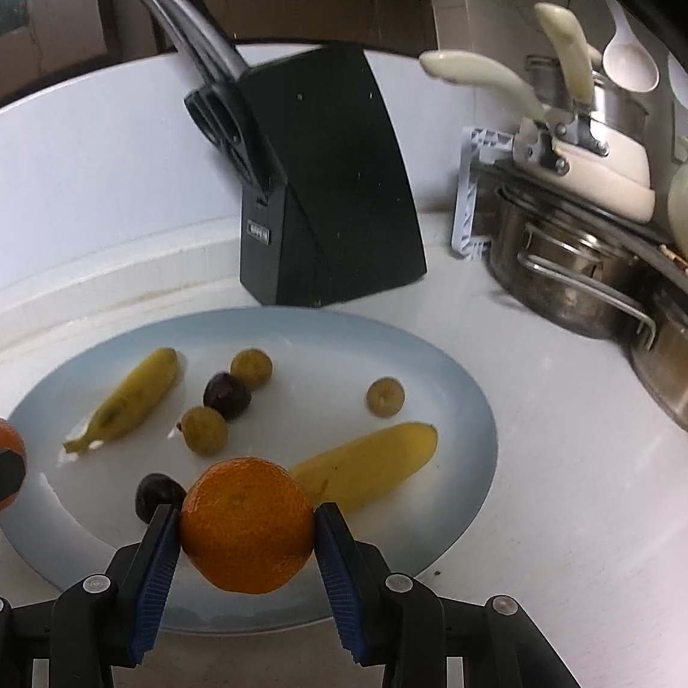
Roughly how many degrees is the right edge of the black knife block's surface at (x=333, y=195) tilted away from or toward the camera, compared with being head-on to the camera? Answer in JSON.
{"direction": "away", "degrees": 33}

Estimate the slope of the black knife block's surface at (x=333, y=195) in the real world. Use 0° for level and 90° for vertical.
89 degrees.

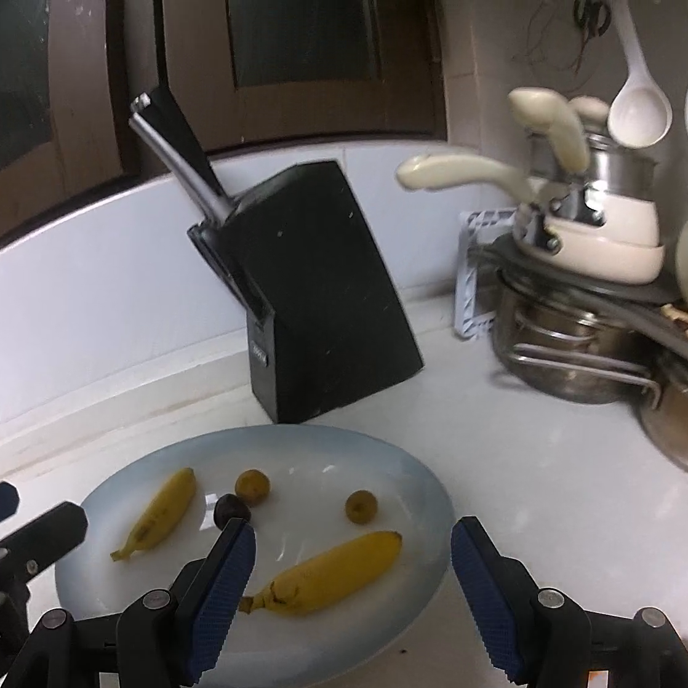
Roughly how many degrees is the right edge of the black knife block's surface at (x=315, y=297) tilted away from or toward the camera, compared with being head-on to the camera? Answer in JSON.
{"direction": "away", "degrees": 25}

